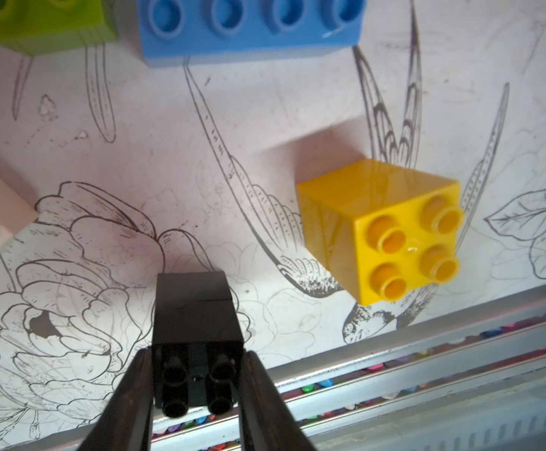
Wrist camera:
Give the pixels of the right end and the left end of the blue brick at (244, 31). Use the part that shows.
(362, 27) and (140, 35)

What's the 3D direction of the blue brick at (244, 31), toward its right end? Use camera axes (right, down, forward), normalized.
[0.94, -0.07, 0.33]

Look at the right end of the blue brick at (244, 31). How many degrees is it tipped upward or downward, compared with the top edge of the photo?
upward by 2 deg

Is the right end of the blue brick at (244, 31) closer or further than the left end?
further

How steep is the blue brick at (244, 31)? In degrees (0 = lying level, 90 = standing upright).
0 deg

